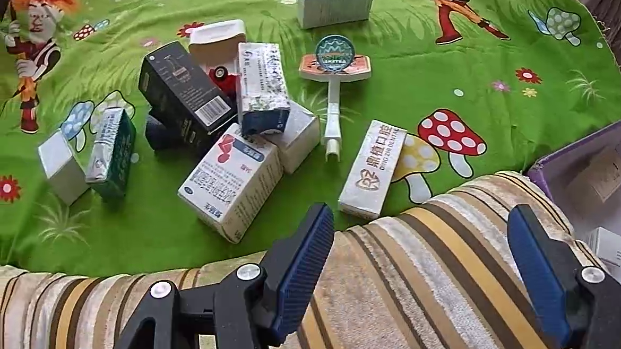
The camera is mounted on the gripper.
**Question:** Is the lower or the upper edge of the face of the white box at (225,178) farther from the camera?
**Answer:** the upper edge

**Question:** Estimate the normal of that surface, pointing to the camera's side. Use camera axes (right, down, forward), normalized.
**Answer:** (-0.04, -0.48, -0.88)

